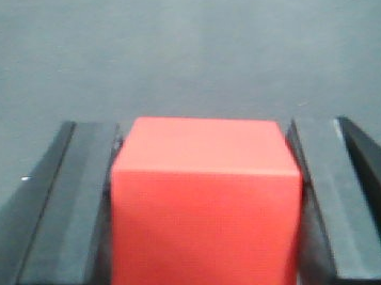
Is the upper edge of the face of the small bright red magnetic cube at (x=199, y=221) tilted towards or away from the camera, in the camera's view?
towards the camera
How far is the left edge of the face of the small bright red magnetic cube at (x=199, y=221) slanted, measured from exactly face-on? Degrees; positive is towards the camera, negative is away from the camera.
-2
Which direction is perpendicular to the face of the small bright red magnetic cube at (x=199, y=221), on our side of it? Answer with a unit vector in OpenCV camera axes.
(-0.04, 0.44, -0.90)
